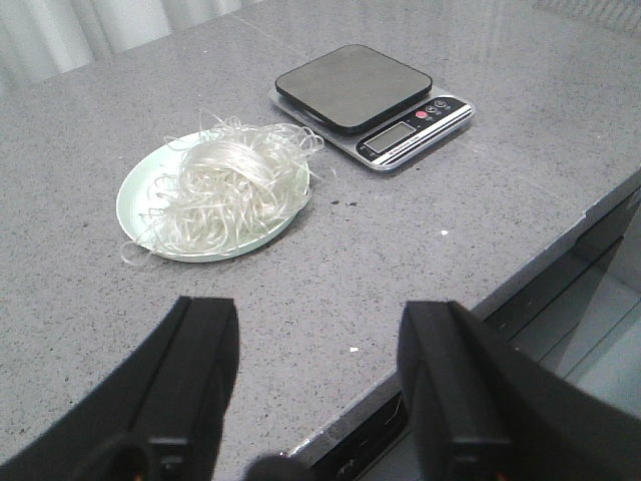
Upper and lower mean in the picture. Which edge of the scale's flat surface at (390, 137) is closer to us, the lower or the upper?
lower
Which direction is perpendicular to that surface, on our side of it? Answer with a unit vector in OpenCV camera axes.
[-0.01, -0.61, -0.79]
